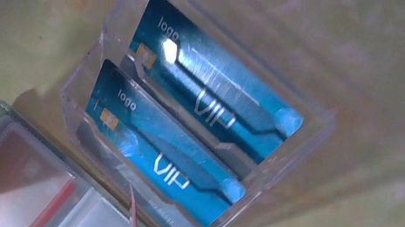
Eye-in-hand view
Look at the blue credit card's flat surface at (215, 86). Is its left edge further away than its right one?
Yes
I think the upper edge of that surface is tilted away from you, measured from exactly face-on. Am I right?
No
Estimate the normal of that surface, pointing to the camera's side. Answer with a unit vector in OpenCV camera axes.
[-0.40, 0.22, -0.89]
